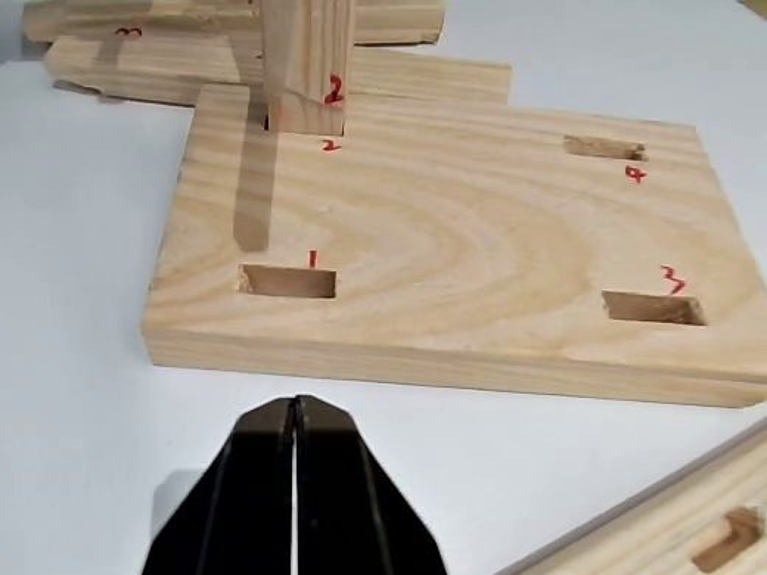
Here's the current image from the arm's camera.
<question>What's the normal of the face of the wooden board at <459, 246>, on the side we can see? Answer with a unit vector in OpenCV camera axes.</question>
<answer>(0.18, -0.59, -0.79)</answer>
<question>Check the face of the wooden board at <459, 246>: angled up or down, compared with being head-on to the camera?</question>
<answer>Up</answer>
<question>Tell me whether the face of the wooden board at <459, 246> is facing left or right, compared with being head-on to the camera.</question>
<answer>Right</answer>
